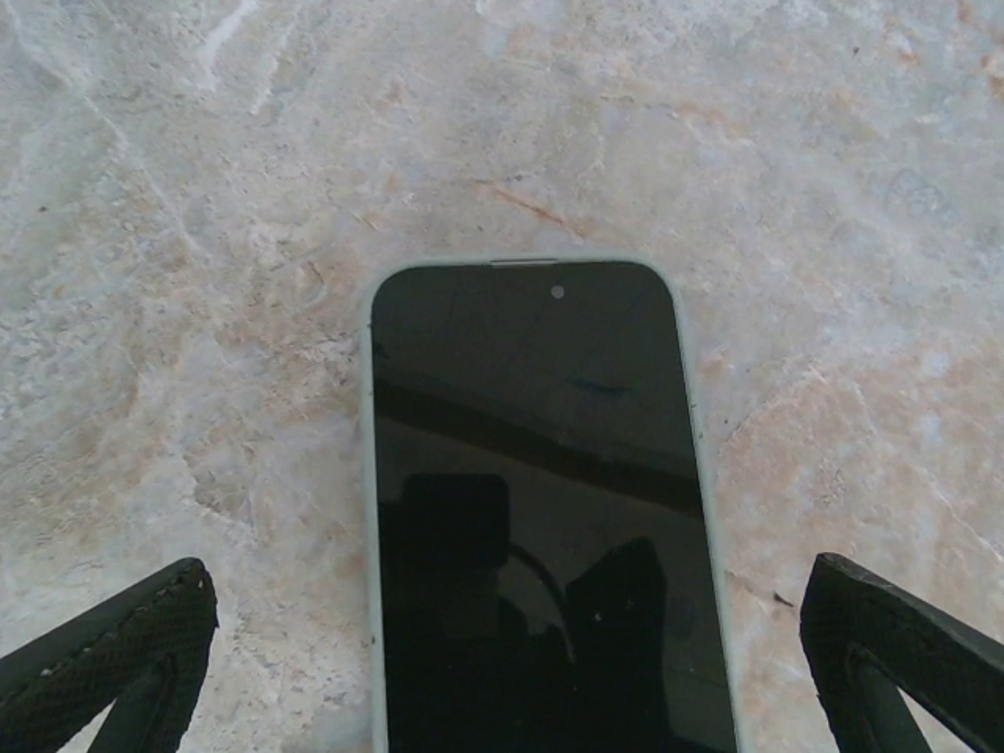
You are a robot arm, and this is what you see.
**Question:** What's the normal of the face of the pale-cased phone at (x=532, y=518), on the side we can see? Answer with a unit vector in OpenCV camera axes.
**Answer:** x=0.09, y=-0.22, z=-0.97

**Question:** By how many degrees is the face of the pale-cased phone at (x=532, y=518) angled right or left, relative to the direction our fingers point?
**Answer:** 8° right

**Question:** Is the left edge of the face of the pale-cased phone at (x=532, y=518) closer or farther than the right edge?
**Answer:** Closer

